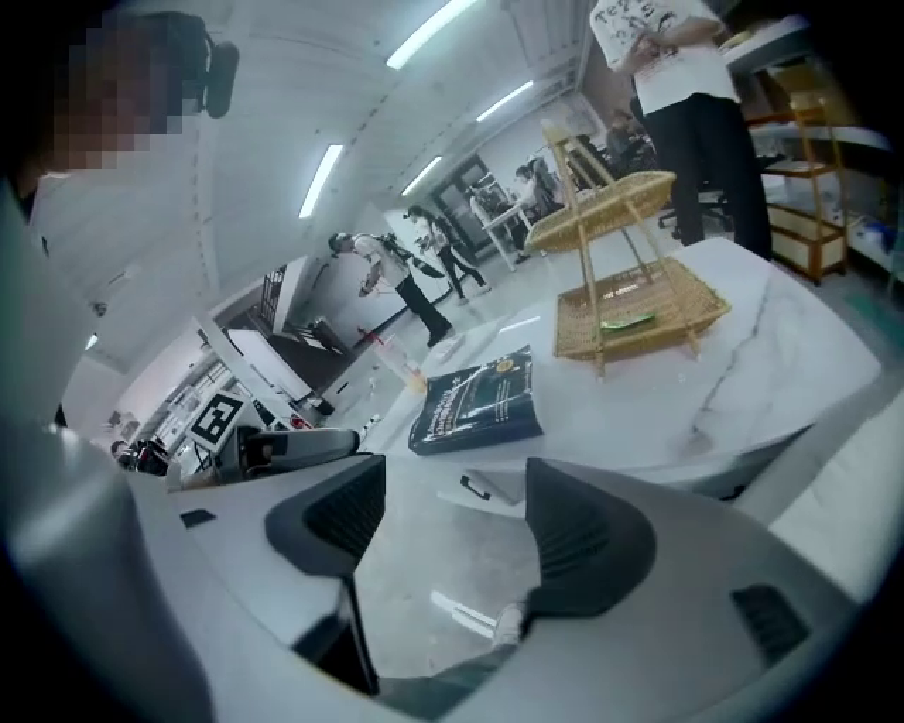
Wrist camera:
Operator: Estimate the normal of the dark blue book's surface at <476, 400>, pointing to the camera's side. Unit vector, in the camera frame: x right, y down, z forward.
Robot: [-0.57, -0.72, -0.39]
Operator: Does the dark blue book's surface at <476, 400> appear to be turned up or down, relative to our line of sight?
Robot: Up
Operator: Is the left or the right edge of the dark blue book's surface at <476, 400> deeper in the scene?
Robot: Left
